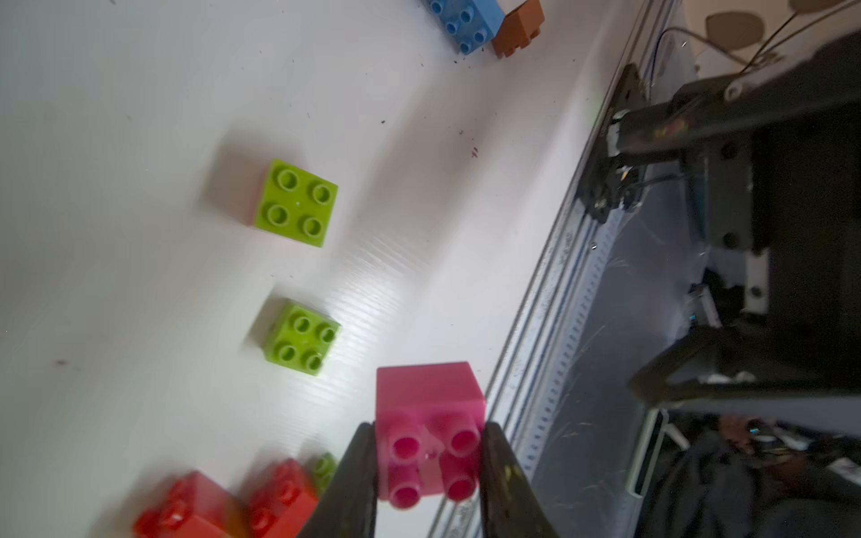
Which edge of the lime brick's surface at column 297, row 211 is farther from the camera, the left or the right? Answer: The right edge
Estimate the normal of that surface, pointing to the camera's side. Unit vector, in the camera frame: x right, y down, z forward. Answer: (0.58, 0.10, -0.81)
